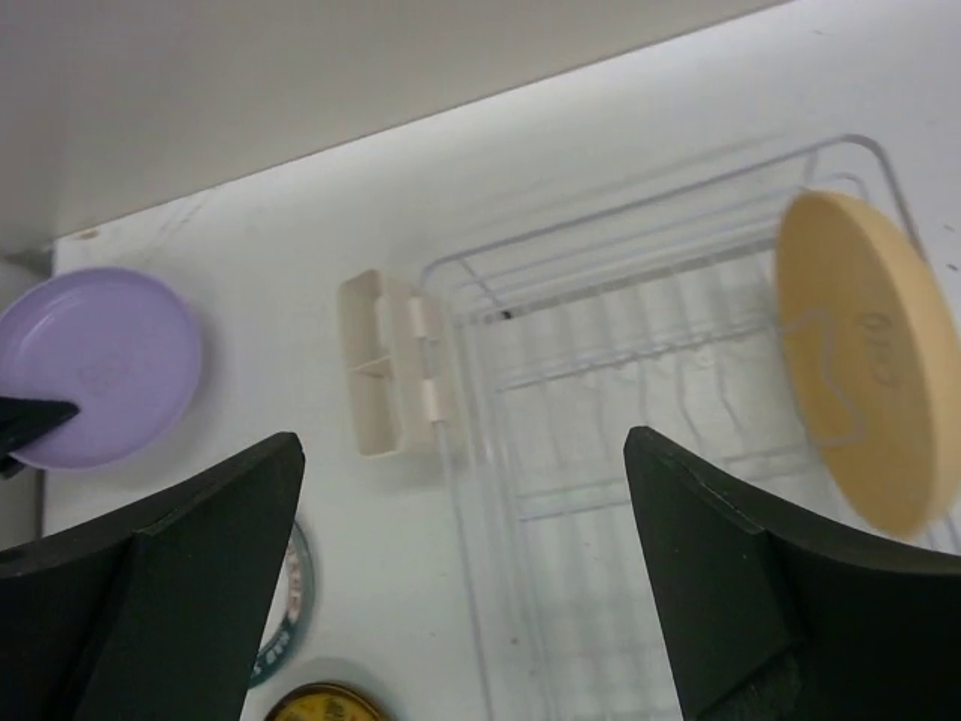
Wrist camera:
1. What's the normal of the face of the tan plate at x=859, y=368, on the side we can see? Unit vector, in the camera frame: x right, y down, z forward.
x=-0.95, y=0.22, z=0.22
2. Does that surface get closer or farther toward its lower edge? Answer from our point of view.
farther
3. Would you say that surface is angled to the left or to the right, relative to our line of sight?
to the left
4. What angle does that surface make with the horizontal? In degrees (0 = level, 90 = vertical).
87 degrees
